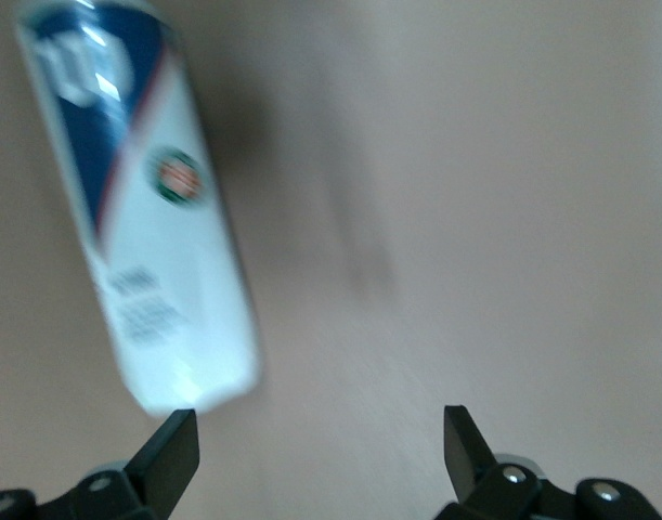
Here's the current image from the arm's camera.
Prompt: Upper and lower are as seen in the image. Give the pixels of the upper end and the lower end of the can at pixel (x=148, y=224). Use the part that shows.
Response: (x=83, y=0) and (x=203, y=411)

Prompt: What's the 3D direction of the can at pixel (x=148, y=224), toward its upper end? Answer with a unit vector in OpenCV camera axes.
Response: x=-0.19, y=-0.96, z=-0.21

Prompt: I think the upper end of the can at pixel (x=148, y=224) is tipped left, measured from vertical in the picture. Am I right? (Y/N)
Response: Y

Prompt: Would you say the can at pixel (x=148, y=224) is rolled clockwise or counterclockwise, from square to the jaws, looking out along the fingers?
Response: counterclockwise

